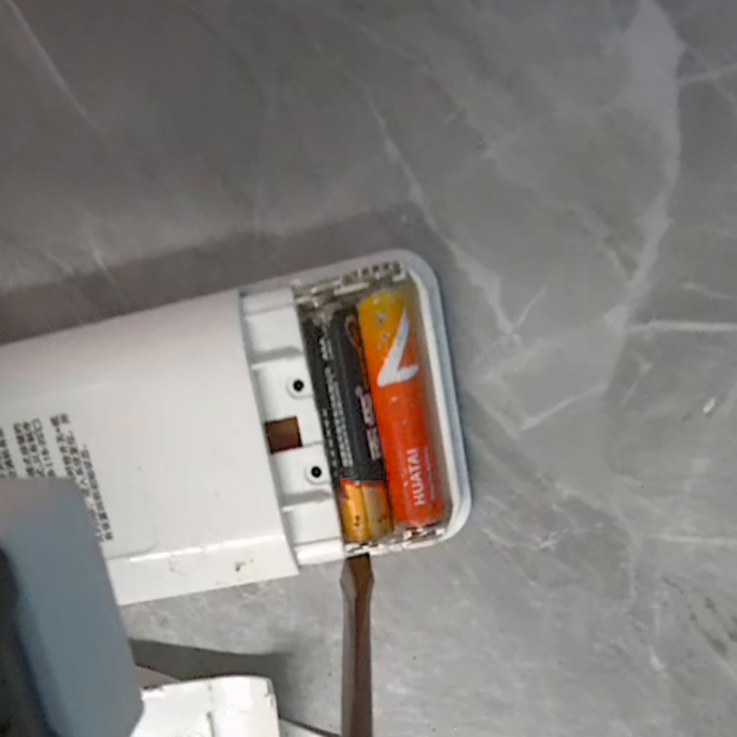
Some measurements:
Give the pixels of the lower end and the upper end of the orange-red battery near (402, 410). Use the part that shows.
(422, 528) and (380, 285)
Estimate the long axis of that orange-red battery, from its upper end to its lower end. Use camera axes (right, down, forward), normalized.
x=0.20, y=0.98, z=0.01
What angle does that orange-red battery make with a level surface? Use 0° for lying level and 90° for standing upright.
0°.
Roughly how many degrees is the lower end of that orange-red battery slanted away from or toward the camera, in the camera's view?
3° away.
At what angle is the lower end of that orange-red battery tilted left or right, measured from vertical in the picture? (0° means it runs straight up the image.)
10° right.
